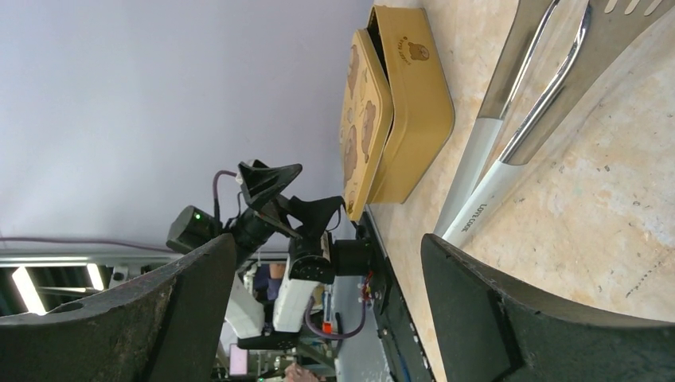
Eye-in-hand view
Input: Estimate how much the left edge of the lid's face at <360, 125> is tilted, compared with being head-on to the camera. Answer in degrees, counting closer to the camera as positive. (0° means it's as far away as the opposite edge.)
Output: -77
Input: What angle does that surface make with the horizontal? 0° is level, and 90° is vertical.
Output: 1°
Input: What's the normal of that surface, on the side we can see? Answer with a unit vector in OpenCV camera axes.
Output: x=-0.99, y=-0.02, z=-0.16
